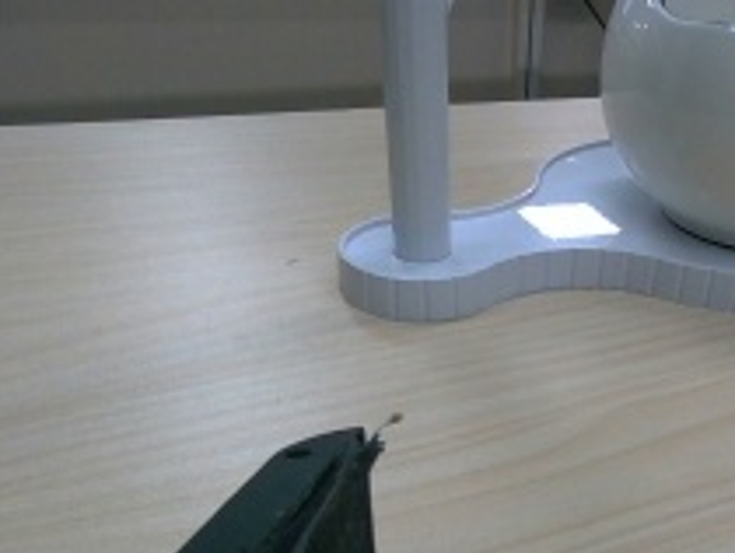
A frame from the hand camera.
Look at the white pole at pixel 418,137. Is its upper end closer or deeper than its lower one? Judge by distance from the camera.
closer
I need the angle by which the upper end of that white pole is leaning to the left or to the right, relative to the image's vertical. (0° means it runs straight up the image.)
to the left by 3 deg
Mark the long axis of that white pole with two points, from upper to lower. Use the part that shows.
412,0 and 424,261
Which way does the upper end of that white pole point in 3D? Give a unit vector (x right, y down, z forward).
[-0.06, -0.90, -0.44]
